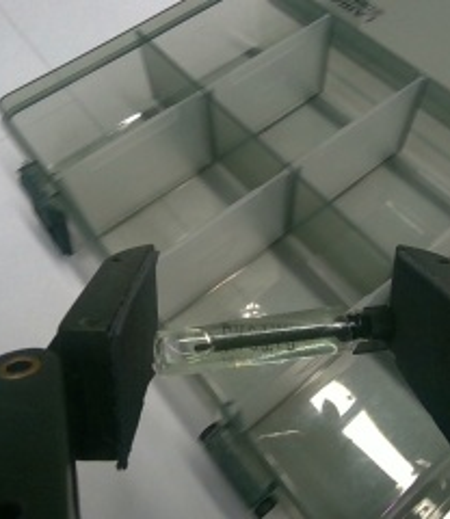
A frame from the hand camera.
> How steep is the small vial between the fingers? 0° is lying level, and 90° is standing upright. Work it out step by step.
Ends: left (x=153, y=357); right (x=361, y=327)
Axis, right to left (right, down, forward): [-0.99, 0.14, 0.01]
Up: [-0.08, -0.46, -0.88]
Result: 0°
